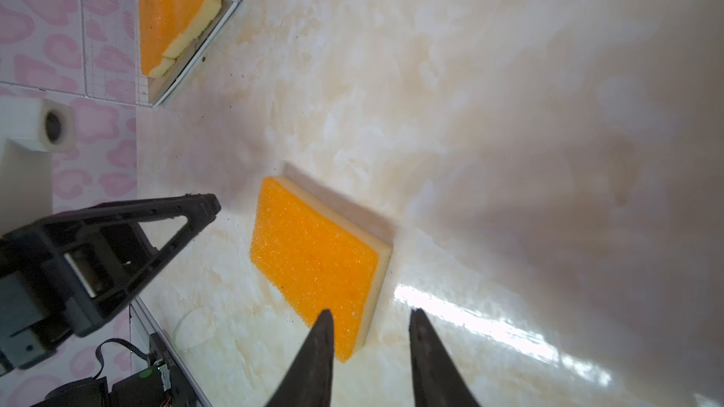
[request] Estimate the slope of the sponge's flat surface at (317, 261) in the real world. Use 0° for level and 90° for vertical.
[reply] 1 degree
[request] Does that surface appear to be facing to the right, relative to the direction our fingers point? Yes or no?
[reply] No
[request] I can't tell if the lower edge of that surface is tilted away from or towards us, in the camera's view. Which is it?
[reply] Away
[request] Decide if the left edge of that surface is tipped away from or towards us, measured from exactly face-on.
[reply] Away
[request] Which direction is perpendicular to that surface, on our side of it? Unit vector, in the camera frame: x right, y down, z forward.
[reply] [-0.65, 0.11, -0.75]
